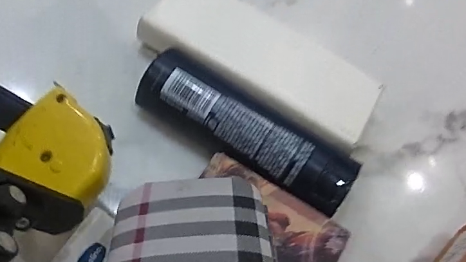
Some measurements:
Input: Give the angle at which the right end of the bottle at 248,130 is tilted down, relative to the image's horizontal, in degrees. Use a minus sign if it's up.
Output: 32
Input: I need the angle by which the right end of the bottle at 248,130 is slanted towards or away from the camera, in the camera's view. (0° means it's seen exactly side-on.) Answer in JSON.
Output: {"direction": "towards", "degrees": 7}
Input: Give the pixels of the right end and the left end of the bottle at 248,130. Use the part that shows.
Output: 346,194 and 147,68
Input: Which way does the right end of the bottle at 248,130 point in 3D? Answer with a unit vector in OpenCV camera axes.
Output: [0.84, 0.53, -0.13]
